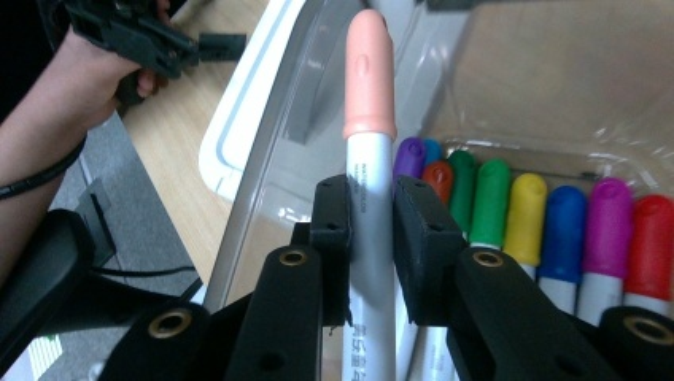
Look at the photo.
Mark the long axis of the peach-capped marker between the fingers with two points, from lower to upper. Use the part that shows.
(375, 380) and (368, 10)
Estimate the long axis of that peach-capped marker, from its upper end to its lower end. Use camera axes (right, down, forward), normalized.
(0.00, 0.98, -0.21)
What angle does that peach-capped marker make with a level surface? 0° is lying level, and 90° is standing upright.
3°
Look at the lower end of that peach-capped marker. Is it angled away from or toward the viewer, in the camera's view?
toward the viewer
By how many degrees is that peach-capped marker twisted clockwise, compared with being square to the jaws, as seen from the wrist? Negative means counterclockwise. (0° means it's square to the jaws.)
0
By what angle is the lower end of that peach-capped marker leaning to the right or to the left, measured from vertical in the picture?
to the right by 1°
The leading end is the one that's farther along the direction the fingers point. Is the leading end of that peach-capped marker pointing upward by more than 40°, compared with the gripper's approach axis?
yes
